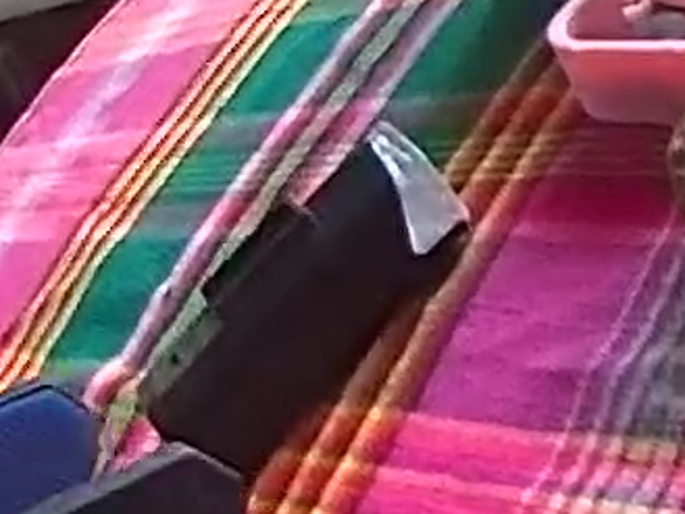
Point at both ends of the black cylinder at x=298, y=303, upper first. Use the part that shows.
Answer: x=434, y=161 and x=171, y=452
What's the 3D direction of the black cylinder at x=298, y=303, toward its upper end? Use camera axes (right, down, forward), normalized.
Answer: x=0.72, y=-0.69, z=0.01
